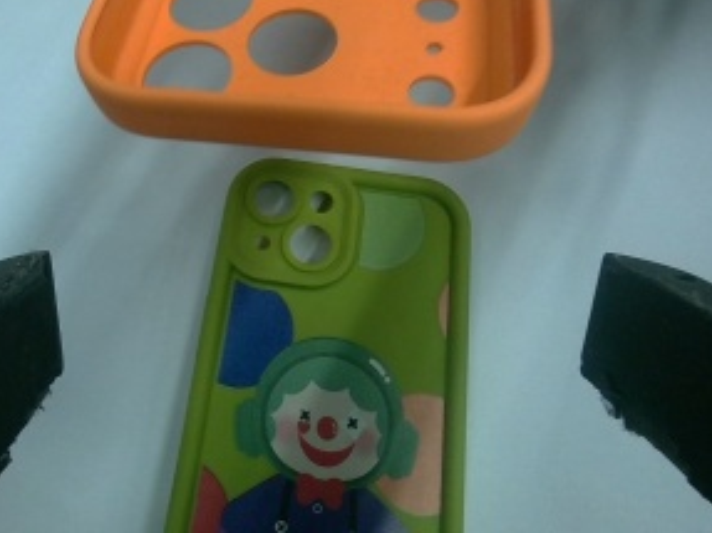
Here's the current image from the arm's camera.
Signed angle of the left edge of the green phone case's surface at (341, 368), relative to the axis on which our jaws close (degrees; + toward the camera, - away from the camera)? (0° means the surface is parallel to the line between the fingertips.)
0
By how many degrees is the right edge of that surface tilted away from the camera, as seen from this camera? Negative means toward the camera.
7
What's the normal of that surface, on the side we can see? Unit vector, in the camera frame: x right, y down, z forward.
x=0.15, y=-0.27, z=-0.95
